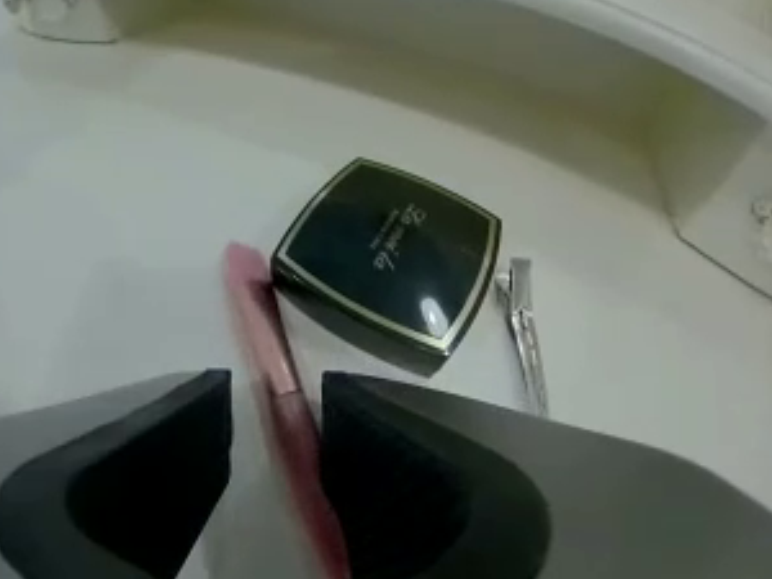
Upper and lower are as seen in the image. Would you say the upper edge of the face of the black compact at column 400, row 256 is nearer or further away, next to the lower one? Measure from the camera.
further away
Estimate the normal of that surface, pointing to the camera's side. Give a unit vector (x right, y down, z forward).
[0.17, -0.45, -0.87]
